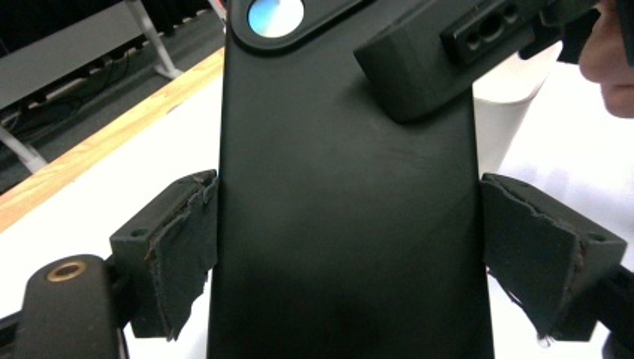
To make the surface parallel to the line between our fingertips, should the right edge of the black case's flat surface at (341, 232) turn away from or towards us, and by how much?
Turn it away from us by 5 degrees.
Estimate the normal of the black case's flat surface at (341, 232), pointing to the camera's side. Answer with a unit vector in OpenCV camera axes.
x=-0.08, y=-0.08, z=-0.99
